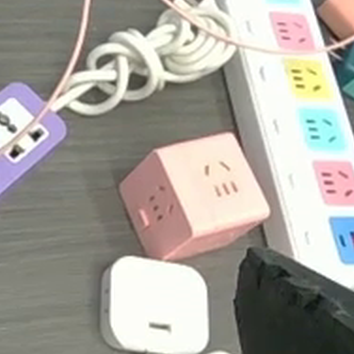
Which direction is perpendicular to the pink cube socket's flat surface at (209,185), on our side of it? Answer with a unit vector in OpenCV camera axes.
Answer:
[0.45, -0.42, -0.79]
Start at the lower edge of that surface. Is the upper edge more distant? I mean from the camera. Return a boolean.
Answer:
true
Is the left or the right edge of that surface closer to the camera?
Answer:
left
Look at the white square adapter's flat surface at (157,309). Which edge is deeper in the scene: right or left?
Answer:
right
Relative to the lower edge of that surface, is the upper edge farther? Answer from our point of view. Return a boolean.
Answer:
true
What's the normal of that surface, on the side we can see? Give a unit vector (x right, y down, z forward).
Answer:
[0.45, -0.40, -0.80]
